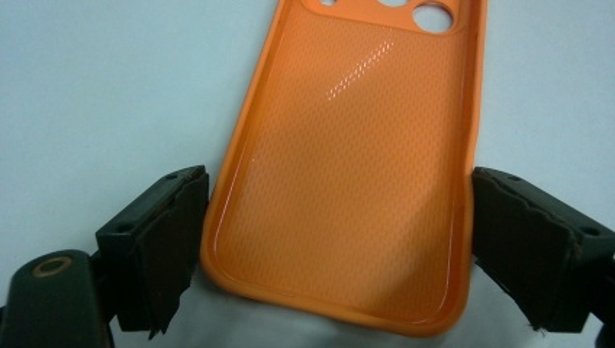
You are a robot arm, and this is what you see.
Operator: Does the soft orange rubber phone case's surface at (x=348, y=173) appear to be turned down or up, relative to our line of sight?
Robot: Up
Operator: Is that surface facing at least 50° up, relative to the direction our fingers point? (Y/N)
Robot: N
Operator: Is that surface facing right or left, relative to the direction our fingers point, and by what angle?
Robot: Left by 2°
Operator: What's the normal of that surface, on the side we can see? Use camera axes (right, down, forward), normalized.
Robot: (-0.03, -0.29, -0.96)
